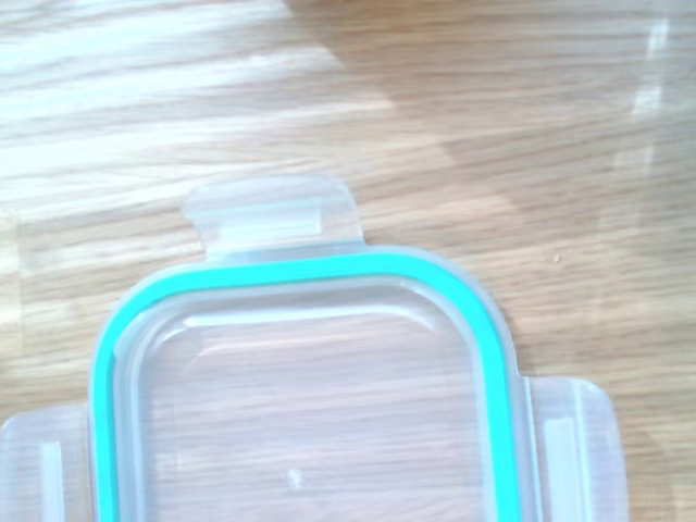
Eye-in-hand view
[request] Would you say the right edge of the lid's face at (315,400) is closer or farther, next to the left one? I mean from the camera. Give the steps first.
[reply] Normal (right, down, forward): (-0.20, -0.05, -0.98)
Result: Closer
